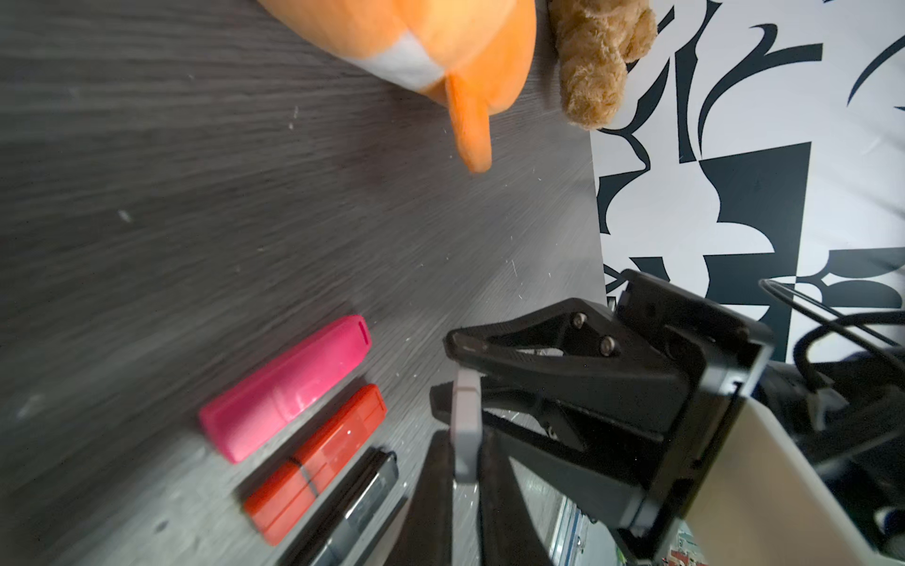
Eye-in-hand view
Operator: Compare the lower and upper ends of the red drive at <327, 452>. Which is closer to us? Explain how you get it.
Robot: Ends: lower <256, 528>; upper <382, 393>
Axis, upper to lower (right, down, forward): [-0.52, 0.44, -0.73]
Result: lower
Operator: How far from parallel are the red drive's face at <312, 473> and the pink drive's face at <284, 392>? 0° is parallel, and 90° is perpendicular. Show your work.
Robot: Normal (right, down, forward): [0.82, 0.01, -0.57]
Other normal: [0.81, 0.01, -0.58]
Result: 1°
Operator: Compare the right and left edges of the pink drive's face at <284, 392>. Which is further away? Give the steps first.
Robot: Normal (right, down, forward): [0.81, 0.01, -0.58]
Result: right
